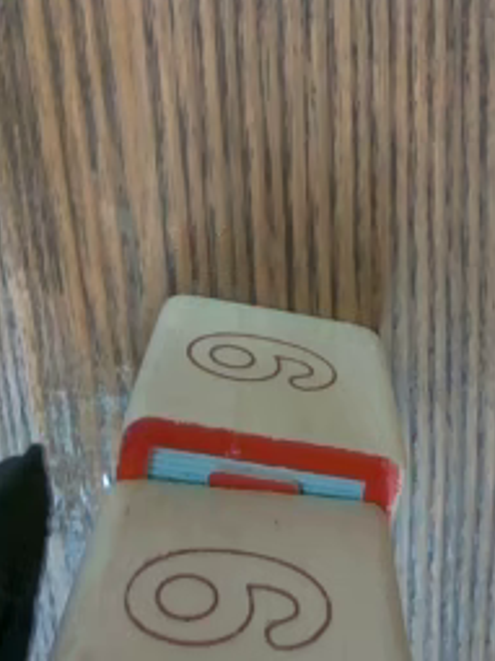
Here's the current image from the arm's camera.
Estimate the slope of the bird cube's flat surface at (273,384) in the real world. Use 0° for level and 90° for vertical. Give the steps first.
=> Normal (right, down, forward): [0.17, -0.86, -0.48]
Up: [-0.05, 0.46, -0.89]
Result: 88 degrees
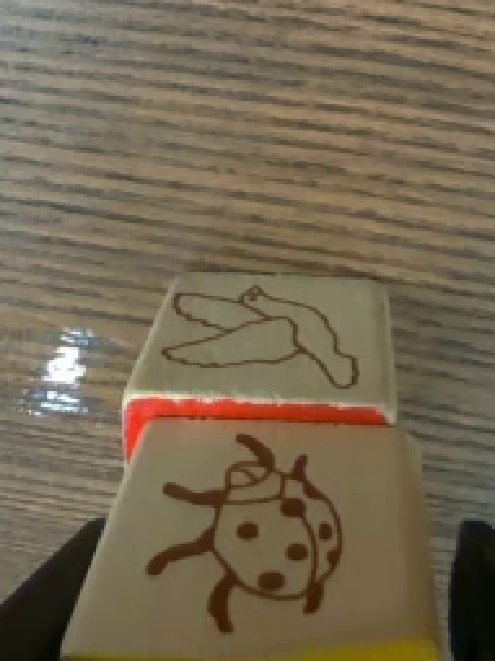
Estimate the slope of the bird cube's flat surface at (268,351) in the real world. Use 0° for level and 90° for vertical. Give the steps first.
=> Normal (right, down, forward): [0.02, -0.85, -0.52]
Up: [-0.12, 0.50, -0.86]
Result: 89 degrees
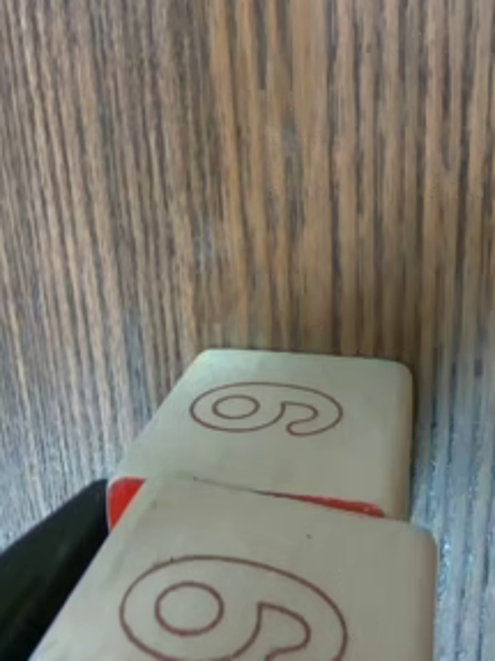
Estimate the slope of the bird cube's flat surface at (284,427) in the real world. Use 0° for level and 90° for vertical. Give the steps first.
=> Normal (right, down, forward): [-0.03, -0.89, -0.45]
Up: [-0.26, 0.42, -0.87]
Result: 88 degrees
